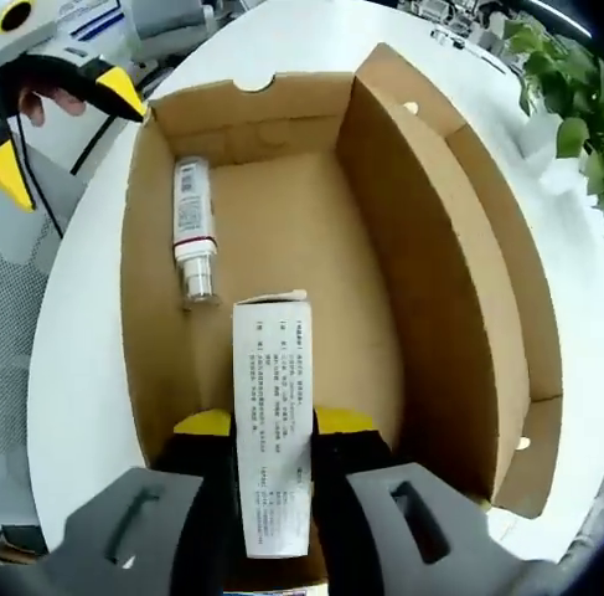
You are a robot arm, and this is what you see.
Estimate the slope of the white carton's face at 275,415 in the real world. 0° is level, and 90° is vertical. 4°.
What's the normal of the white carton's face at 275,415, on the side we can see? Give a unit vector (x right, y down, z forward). (0.14, -0.21, -0.97)
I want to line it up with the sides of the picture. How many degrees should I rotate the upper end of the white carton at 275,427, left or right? Turn it 3° right.
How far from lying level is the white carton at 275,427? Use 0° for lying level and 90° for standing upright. 2°.
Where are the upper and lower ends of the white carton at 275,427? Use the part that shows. 268,292 and 283,558
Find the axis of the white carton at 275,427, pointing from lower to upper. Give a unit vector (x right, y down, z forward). (-0.07, -0.98, 0.20)
